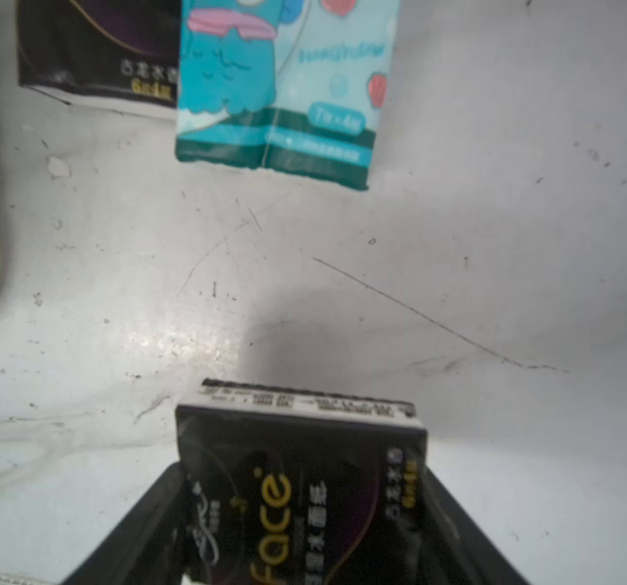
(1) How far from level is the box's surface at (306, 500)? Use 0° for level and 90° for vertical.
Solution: 13 degrees
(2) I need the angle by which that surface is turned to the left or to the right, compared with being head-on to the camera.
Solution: 1 degree left
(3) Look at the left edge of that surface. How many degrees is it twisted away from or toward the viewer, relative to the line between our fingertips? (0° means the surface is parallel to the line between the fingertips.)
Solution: 2 degrees away
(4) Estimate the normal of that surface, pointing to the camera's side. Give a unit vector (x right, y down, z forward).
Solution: x=0.01, y=0.00, z=-1.00
